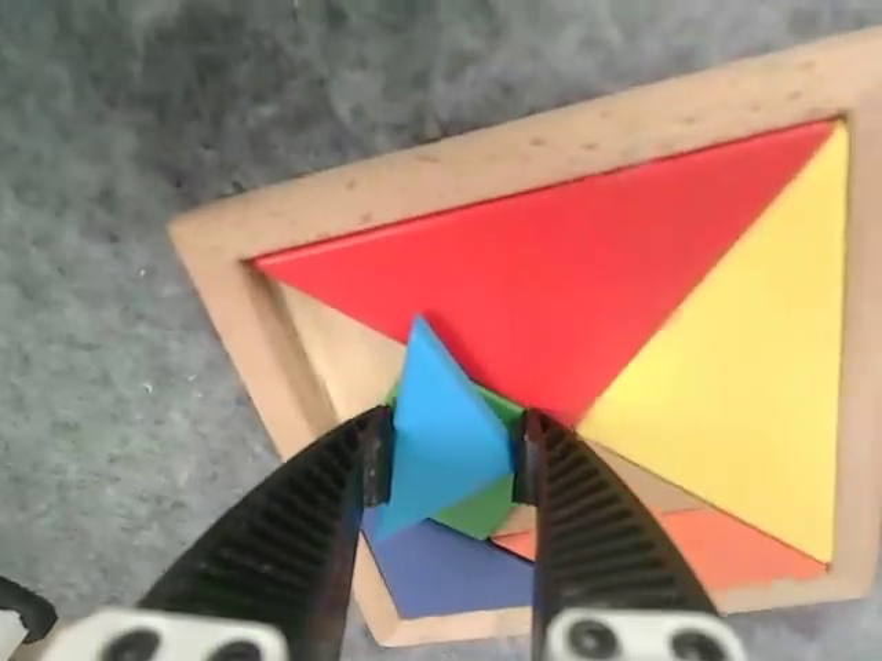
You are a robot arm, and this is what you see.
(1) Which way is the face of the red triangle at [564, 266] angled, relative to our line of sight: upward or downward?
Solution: Down
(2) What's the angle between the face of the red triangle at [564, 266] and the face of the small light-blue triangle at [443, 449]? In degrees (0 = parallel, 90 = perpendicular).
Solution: 10°
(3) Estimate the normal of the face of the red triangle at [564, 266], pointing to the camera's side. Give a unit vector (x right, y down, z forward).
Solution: x=-0.07, y=0.48, z=-0.87
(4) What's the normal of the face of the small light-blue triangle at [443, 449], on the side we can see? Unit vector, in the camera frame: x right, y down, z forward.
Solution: x=-0.19, y=0.36, z=-0.92
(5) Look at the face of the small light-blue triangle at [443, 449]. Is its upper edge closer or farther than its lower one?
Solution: Closer
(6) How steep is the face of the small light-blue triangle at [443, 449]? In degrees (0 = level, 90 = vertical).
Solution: 11°
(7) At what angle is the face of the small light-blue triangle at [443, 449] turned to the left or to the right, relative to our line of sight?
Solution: 12° left
